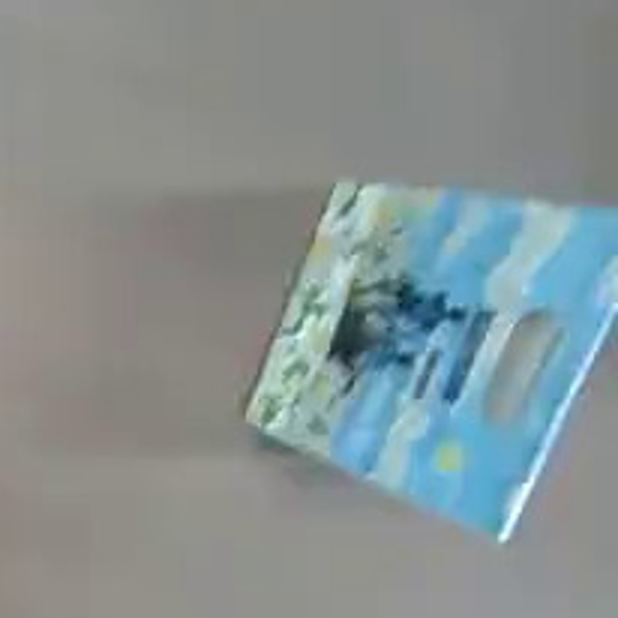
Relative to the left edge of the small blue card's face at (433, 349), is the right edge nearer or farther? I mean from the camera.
Nearer.
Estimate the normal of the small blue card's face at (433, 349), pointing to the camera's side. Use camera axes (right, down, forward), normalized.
(-0.75, -0.25, -0.61)
